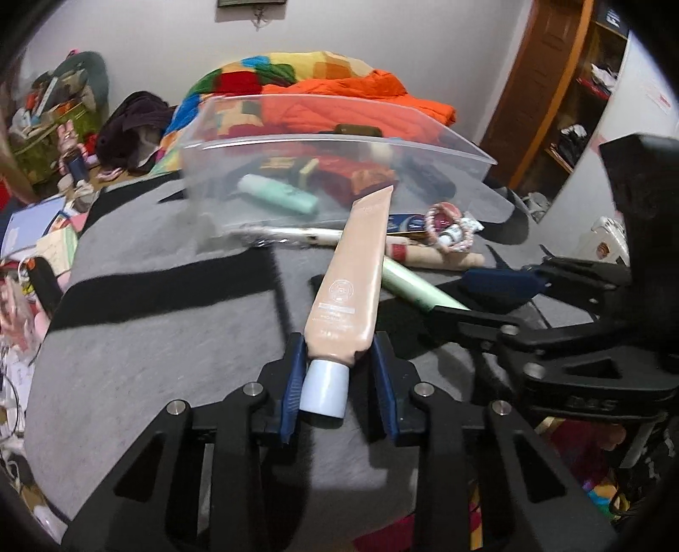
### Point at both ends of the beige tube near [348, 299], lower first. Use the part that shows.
[315, 415] and [378, 182]

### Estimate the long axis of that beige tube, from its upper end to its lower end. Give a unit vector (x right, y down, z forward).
[-0.23, 0.73, -0.64]

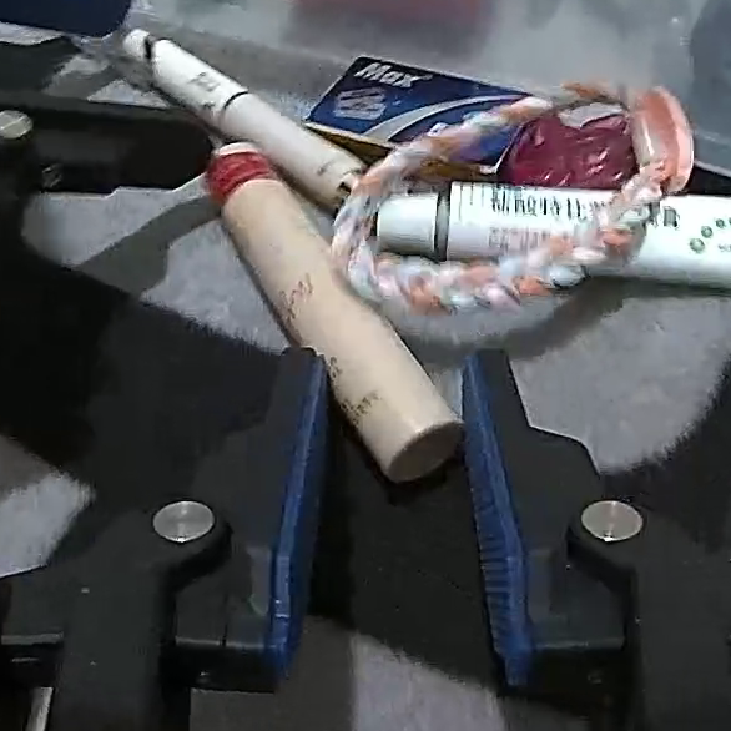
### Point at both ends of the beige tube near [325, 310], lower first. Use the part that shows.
[436, 468] and [218, 148]

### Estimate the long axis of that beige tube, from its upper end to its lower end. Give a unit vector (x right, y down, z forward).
[0.48, 0.70, -0.52]

